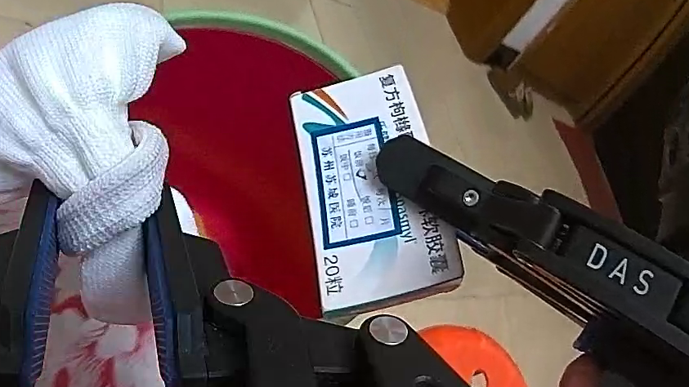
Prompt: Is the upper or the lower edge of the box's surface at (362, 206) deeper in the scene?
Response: upper

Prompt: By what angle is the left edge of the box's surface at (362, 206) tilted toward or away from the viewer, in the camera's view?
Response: 7° away

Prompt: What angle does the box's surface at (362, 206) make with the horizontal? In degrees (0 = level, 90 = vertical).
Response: 48°

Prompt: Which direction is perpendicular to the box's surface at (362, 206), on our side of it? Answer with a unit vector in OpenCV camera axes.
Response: [-0.14, -0.34, -0.93]

